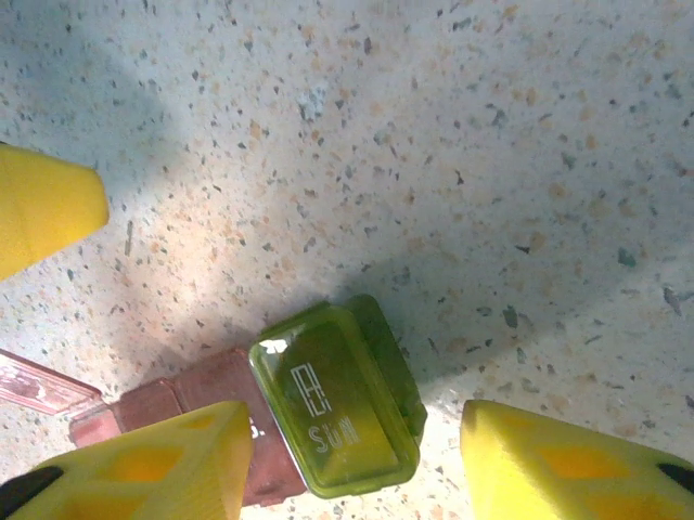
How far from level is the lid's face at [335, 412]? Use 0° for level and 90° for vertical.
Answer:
4 degrees.
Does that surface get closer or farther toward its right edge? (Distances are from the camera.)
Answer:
Closer.
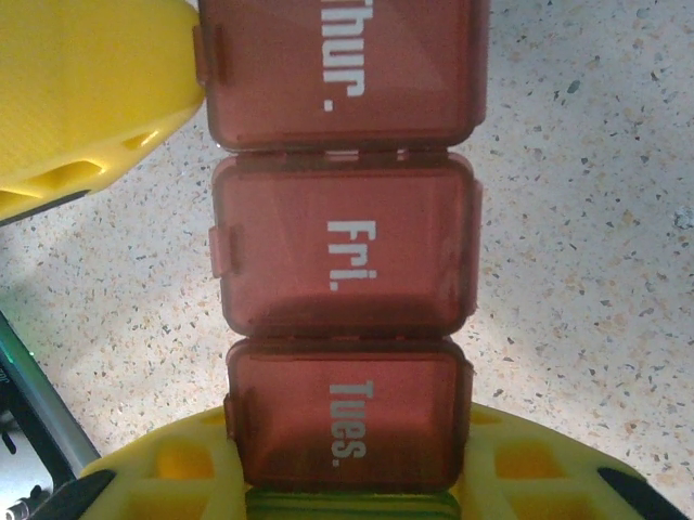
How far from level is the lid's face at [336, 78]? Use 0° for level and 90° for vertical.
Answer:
20 degrees.
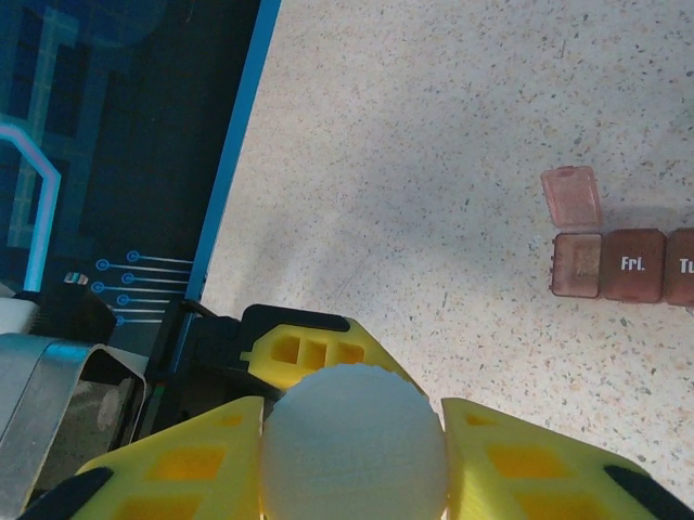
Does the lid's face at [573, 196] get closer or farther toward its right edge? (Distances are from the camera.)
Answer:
Closer.
